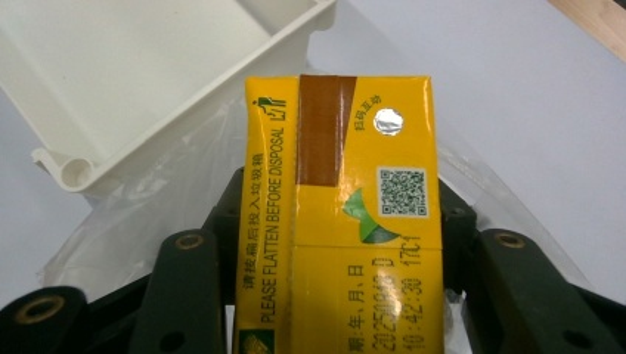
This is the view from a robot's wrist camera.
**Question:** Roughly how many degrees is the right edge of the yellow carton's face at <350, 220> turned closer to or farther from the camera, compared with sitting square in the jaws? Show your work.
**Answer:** Normal (right, down, forward): [-0.02, -0.21, -0.98]
Line between the fingertips: [1.00, 0.01, 0.01]
Result: Closer by 2°

